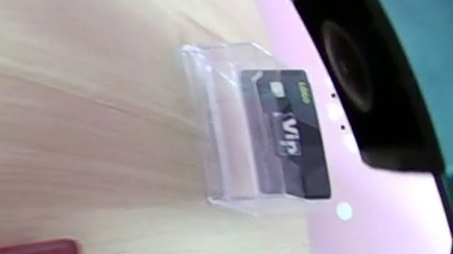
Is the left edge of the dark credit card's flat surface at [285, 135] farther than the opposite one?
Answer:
No
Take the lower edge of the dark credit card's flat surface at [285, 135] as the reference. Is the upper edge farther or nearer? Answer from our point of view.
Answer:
Farther
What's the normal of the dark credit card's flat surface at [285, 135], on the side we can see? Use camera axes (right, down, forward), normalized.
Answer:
[0.28, -0.30, -0.91]
